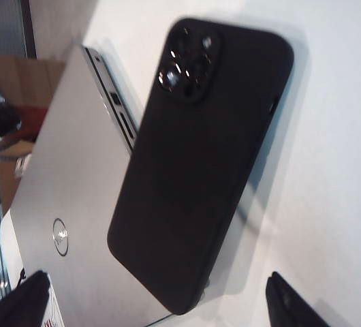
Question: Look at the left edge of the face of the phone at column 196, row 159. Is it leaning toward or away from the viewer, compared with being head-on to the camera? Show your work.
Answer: Normal (right, down, forward): [-0.62, 0.01, -0.78]
Result: Away

